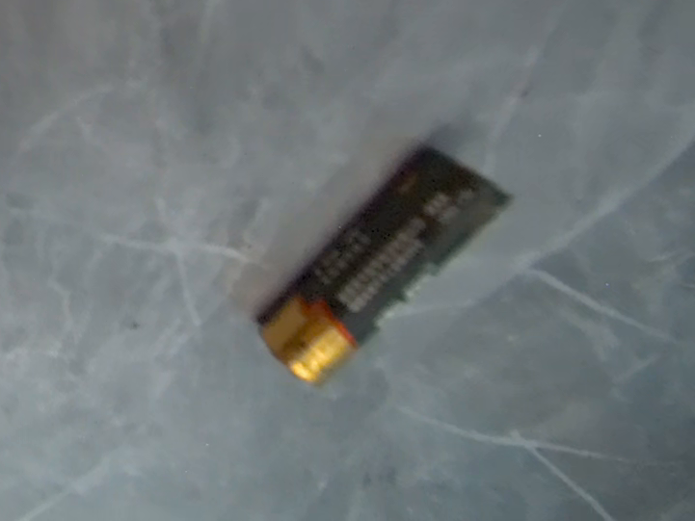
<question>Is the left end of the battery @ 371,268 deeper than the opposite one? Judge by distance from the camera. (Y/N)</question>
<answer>Y</answer>
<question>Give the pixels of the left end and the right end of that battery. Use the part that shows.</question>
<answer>279,359 and 470,169</answer>
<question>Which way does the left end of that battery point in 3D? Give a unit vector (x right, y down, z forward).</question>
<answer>(-0.64, 0.74, 0.21)</answer>
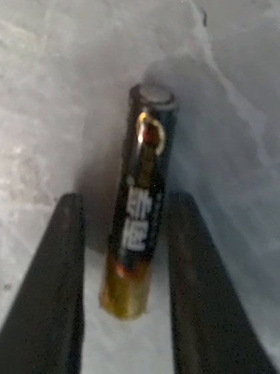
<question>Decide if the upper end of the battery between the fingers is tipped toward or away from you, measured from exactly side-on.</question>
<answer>Toward</answer>
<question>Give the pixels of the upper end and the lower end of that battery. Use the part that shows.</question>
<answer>155,84 and 122,319</answer>
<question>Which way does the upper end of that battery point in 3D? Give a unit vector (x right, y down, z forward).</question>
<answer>(0.15, -0.87, -0.47)</answer>
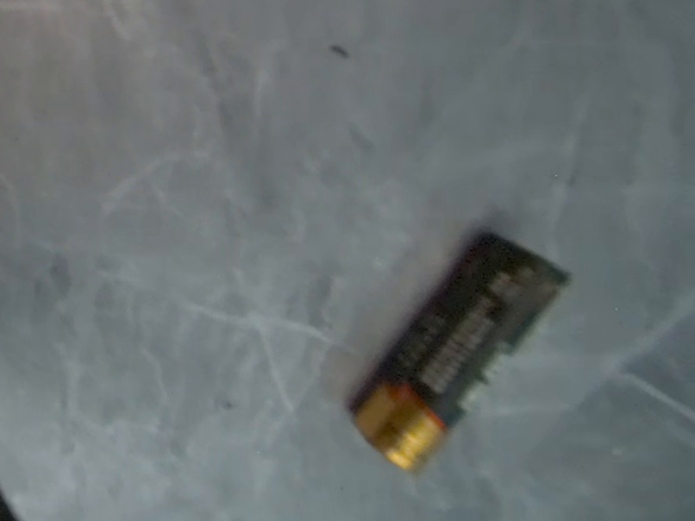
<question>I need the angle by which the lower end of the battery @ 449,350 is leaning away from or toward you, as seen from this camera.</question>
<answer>Away by 8°</answer>
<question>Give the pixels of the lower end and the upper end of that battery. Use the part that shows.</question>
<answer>377,450 and 523,248</answer>
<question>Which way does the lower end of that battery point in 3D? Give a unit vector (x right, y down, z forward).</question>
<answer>(-0.54, 0.83, 0.12)</answer>
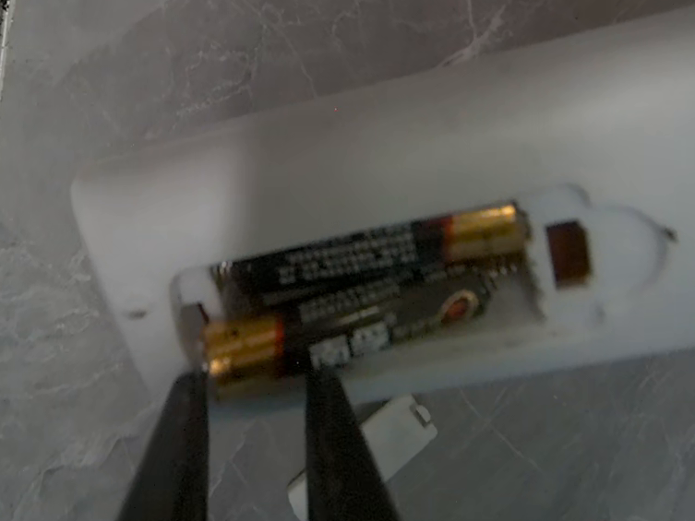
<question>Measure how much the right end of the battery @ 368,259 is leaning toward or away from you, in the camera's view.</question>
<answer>Toward by 11°</answer>
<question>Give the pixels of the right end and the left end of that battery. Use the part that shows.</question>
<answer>528,225 and 214,292</answer>
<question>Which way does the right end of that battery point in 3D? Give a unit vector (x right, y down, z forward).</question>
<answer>(0.96, -0.20, -0.20)</answer>
